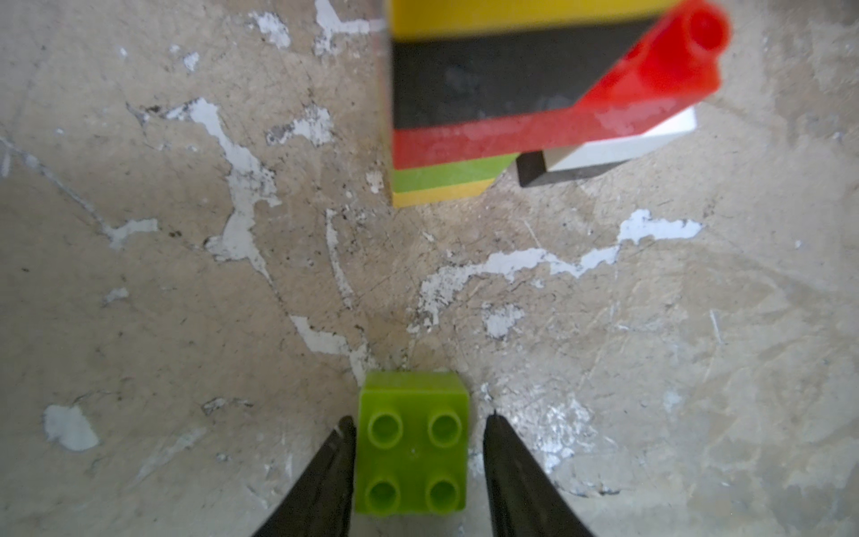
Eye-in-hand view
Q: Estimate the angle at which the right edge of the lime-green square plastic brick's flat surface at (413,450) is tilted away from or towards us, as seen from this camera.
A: away from us by 2 degrees
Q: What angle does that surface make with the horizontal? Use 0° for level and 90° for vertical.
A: 4 degrees
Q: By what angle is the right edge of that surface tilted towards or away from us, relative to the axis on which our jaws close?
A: away from us by 4 degrees
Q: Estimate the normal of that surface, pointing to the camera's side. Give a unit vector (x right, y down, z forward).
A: [0.07, -0.08, -0.99]
